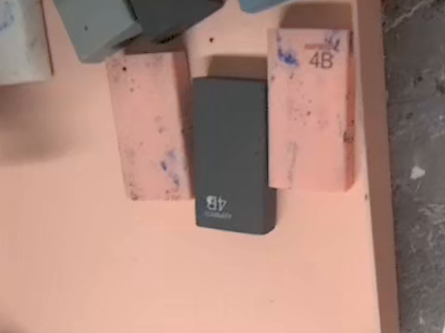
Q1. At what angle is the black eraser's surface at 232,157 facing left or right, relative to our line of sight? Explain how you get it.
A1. Normal (right, down, forward): (-0.48, 0.16, -0.86)
Result: left by 28°

